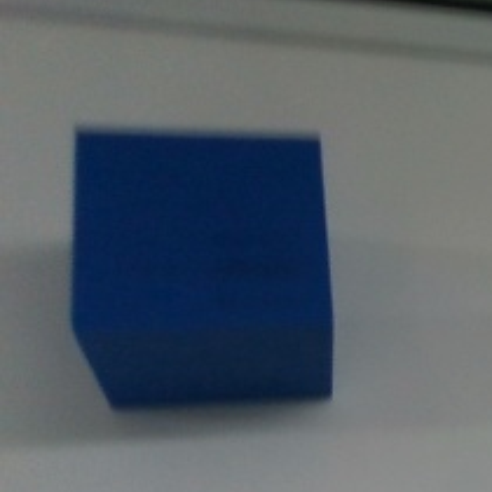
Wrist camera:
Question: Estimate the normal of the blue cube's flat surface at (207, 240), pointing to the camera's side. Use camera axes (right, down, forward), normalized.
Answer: [-0.09, -0.43, -0.90]

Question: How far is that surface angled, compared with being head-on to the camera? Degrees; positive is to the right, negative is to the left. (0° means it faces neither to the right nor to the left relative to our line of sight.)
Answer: -8

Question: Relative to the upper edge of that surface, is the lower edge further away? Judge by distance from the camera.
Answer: No.

